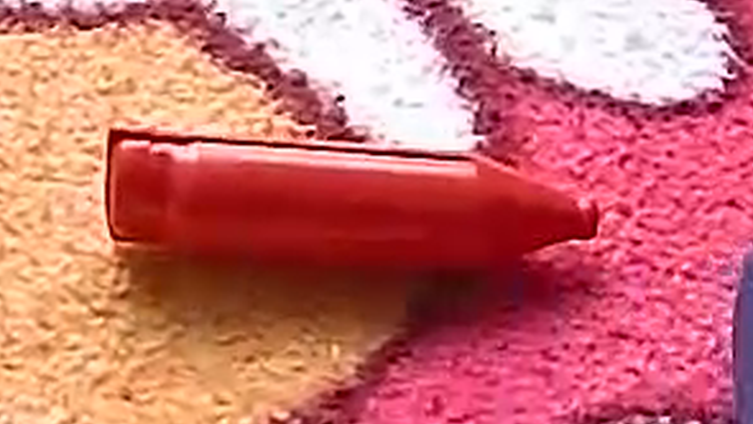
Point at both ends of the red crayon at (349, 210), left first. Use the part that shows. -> (98, 193) and (601, 223)
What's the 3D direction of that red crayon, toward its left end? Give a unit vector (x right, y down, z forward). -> (-0.99, -0.06, -0.09)
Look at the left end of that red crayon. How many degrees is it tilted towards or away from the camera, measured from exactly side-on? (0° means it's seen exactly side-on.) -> 4° towards the camera
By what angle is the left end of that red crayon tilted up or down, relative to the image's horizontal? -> 3° up
